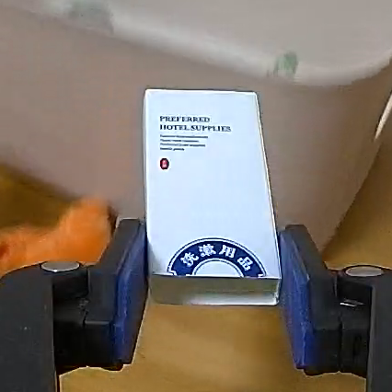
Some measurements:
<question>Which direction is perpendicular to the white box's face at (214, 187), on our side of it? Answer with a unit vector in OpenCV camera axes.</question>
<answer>(0.03, -0.61, -0.79)</answer>
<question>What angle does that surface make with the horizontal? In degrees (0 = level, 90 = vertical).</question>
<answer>11 deg</answer>
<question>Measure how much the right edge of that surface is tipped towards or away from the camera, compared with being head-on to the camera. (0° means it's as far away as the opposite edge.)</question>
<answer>3 deg away from the camera</answer>
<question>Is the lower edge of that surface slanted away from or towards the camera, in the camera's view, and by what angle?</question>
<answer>38 deg towards the camera</answer>
